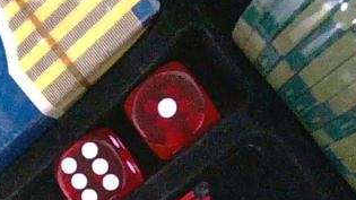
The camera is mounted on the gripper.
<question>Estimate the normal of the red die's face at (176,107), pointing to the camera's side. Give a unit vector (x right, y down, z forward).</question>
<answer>x=-0.12, y=-0.03, z=-0.99</answer>
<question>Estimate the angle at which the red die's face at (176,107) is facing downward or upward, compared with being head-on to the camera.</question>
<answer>up by 1 deg</answer>
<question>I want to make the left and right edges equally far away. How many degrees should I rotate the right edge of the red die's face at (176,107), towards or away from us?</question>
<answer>turn it away from us by 7 deg</answer>
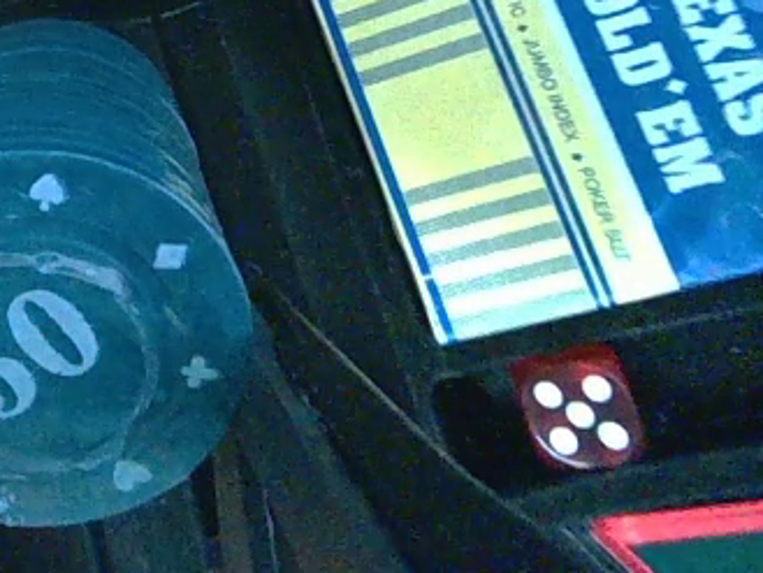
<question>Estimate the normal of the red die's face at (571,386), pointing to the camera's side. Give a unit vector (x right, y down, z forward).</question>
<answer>x=-0.10, y=0.11, z=-0.99</answer>
